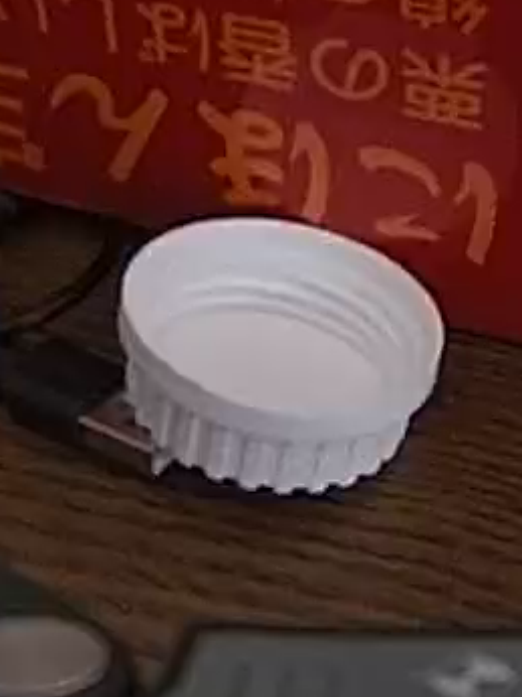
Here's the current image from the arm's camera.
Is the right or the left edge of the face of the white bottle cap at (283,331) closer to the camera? left
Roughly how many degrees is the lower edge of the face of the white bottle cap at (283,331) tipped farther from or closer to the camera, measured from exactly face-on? closer by 45°
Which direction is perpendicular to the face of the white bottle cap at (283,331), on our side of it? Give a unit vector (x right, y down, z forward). (0.17, -0.68, -0.71)
